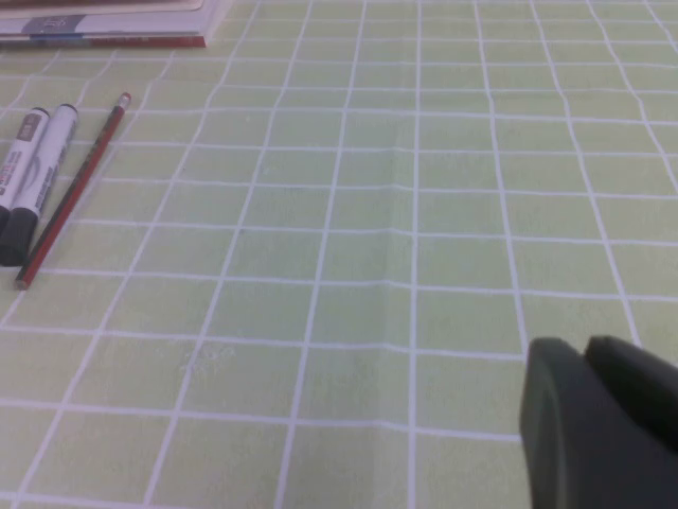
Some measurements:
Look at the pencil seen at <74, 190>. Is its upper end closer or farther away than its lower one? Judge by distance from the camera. Farther away
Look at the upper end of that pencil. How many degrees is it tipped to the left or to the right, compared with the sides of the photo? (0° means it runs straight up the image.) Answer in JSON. {"direction": "right", "degrees": 29}
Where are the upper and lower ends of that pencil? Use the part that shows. <128, 93> and <19, 289>
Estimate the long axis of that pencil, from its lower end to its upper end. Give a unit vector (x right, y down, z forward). [0.04, -0.68, 0.73]
